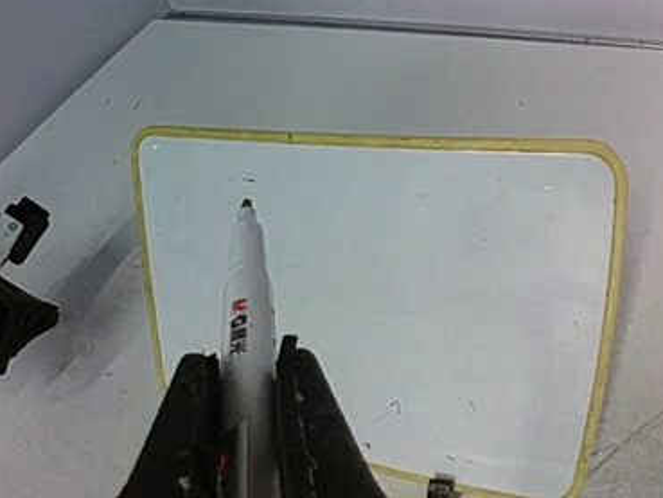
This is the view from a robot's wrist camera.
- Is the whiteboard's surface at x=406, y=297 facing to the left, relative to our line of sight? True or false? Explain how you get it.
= Normal (right, down, forward): (-0.45, 0.31, -0.84)
Result: true
